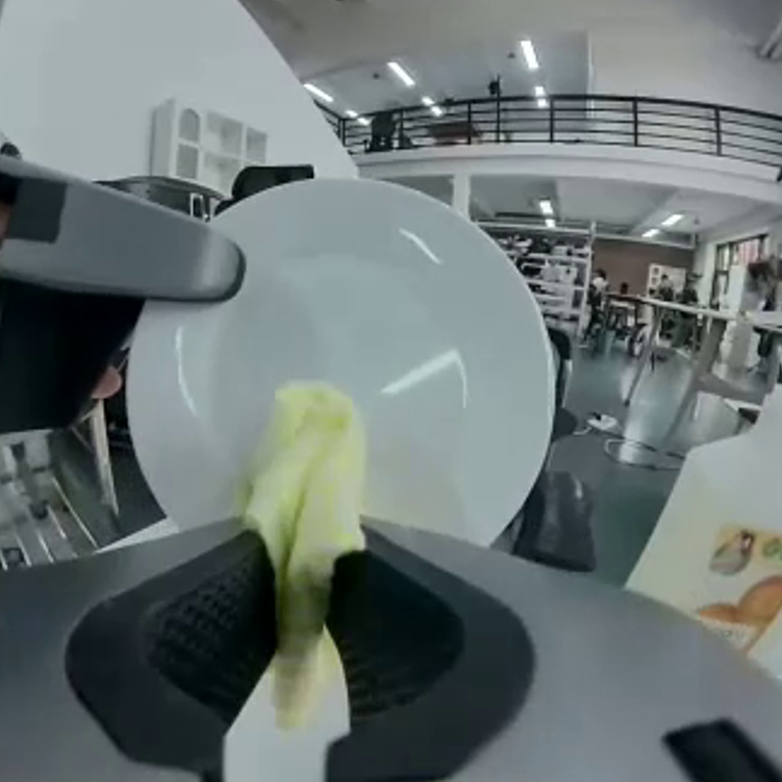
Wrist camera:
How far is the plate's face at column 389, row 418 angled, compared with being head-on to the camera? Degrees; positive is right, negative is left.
7
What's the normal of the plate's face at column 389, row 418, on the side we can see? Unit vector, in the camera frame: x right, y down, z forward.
[0.12, -0.10, -0.99]
